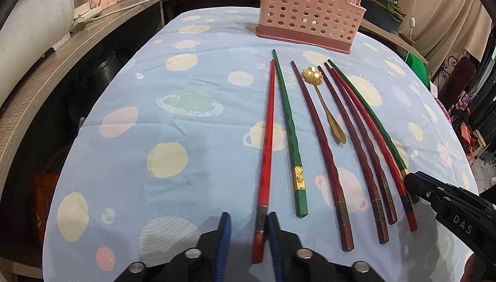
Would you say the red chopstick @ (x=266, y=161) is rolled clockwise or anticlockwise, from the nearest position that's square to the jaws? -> clockwise
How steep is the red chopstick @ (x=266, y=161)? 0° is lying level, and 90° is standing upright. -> 0°
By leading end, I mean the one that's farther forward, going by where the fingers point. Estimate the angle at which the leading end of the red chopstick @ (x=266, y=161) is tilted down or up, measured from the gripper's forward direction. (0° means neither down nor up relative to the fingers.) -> up by 45°
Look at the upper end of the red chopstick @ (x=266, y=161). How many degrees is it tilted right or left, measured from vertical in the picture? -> right by 5°
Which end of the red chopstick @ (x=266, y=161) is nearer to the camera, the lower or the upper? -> the lower end
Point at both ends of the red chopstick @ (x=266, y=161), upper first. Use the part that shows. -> (x=273, y=59) and (x=256, y=263)
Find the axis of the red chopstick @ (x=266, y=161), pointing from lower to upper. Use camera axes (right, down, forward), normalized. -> [0.12, -0.79, 0.60]
